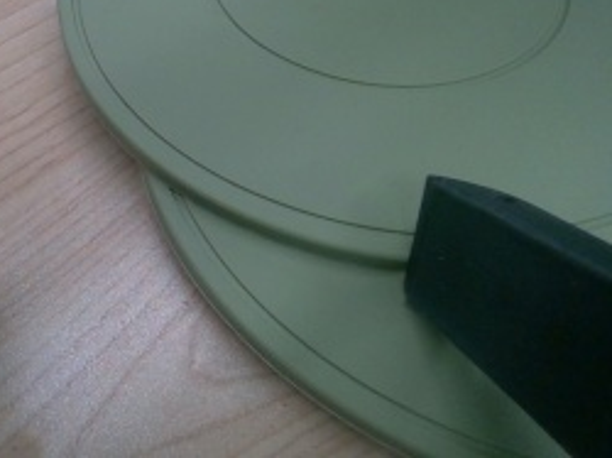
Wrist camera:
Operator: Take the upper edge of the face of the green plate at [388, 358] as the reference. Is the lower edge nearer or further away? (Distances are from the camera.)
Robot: nearer
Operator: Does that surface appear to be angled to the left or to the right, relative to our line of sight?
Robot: right
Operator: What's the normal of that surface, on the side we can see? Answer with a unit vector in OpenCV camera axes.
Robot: (0.22, -0.37, -0.90)
